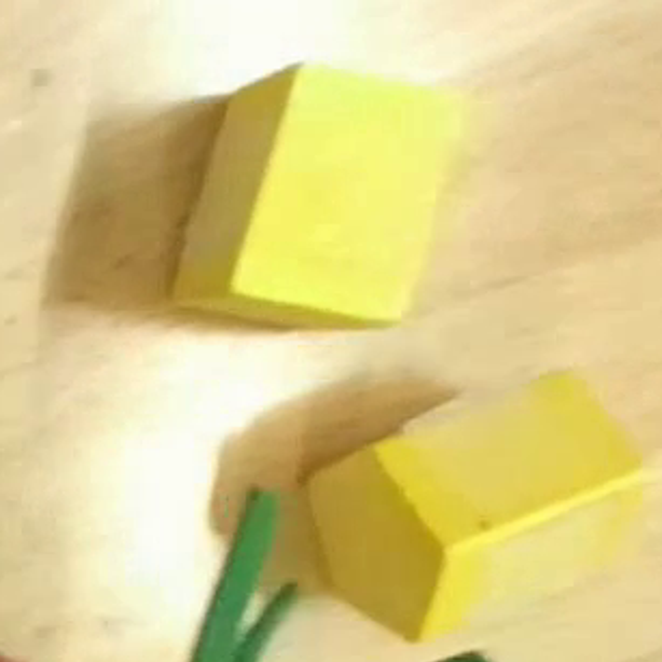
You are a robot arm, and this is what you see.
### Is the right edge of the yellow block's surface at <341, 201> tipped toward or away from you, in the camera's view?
away

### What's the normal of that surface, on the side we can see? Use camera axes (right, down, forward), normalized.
(0.50, 0.04, -0.86)

